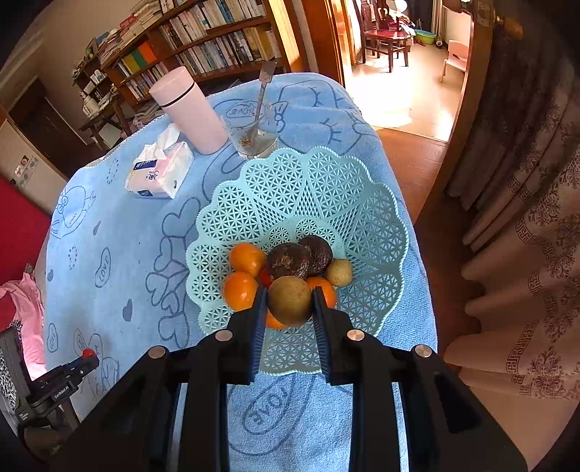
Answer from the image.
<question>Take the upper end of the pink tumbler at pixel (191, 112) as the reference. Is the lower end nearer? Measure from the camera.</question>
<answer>no</answer>
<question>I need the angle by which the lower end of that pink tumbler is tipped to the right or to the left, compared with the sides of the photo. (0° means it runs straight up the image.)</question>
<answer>35° to the right</answer>
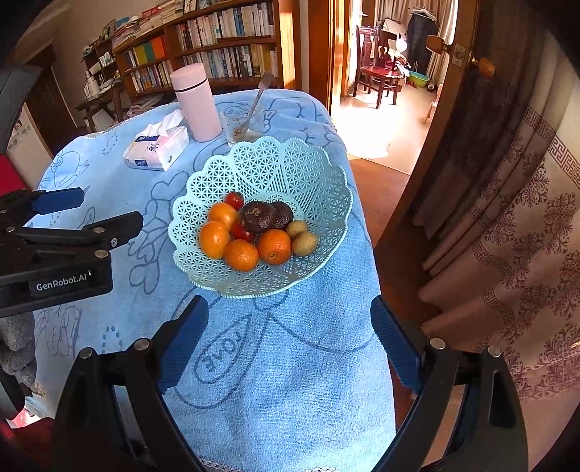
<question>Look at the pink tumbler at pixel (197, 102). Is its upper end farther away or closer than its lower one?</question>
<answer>closer</answer>
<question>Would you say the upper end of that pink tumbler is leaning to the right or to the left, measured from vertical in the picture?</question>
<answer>to the left</answer>
